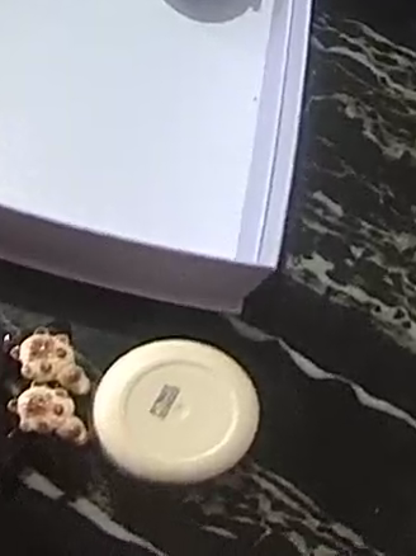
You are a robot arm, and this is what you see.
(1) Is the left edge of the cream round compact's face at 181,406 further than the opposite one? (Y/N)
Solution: N
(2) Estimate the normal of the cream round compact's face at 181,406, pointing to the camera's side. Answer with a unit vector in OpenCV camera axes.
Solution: (0.19, -0.26, -0.95)
